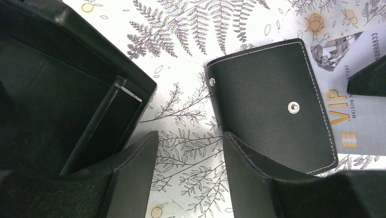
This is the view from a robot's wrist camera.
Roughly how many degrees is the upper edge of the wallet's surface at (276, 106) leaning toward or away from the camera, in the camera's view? 8 deg away
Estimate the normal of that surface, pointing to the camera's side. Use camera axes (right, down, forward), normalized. [0.00, -0.12, -0.99]
